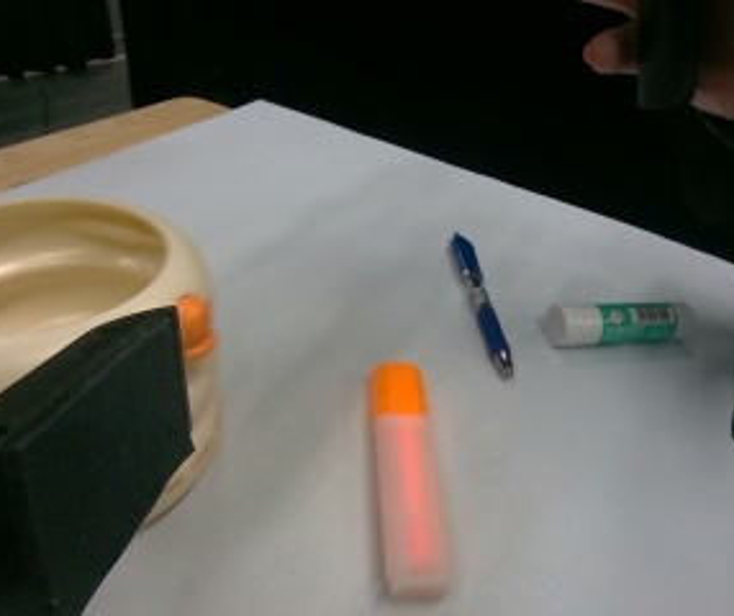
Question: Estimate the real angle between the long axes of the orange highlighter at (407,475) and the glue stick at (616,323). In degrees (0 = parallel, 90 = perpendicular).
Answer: 83 deg

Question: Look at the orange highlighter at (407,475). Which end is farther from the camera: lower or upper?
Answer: the upper end

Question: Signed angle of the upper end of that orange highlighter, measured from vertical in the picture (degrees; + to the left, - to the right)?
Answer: 7

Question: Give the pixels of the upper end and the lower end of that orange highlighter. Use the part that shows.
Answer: (394,362) and (421,601)

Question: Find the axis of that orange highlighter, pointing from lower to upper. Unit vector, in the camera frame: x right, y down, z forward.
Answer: x=-0.04, y=-0.64, z=0.77

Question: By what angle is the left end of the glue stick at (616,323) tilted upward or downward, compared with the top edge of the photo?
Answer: downward by 3 deg

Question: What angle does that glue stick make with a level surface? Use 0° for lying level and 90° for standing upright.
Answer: 2 deg

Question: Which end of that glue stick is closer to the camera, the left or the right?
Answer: the left end

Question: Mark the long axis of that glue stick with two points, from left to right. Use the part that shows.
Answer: (545,326) and (693,319)

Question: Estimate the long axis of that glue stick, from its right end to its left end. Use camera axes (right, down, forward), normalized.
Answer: x=-0.98, y=0.03, z=-0.19

